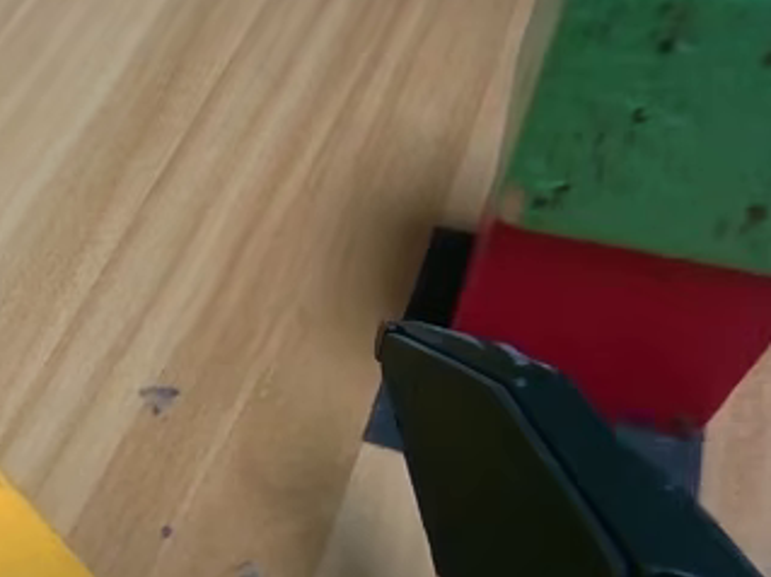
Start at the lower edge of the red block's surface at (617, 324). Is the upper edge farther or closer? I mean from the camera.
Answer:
closer
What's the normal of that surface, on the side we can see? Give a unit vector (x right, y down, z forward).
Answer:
x=-0.20, y=0.69, z=-0.69
